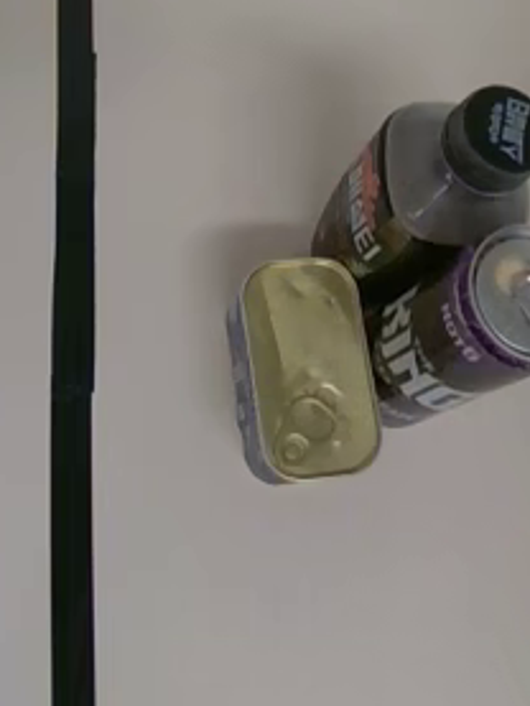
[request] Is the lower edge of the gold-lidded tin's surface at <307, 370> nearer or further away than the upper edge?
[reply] Nearer.
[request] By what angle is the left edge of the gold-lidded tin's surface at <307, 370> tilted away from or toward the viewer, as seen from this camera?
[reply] 12 degrees toward the viewer.
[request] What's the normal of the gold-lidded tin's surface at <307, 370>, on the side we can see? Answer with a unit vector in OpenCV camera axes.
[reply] (0.17, -0.18, -0.97)
